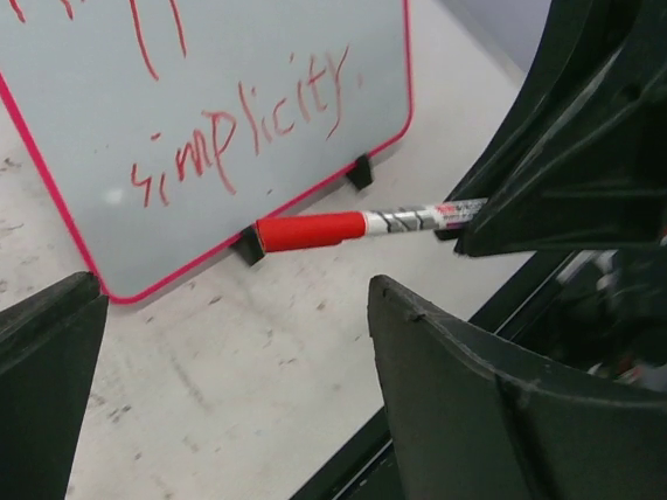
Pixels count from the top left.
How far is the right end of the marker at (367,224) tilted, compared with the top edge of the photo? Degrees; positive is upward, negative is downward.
7
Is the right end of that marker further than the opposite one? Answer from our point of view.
yes
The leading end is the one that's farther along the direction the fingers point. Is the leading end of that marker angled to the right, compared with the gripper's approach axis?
yes
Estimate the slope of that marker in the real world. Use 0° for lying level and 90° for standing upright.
3 degrees
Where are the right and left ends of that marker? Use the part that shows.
(487,210) and (257,237)
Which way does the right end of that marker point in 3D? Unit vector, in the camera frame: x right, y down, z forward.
x=0.90, y=-0.12, z=0.43
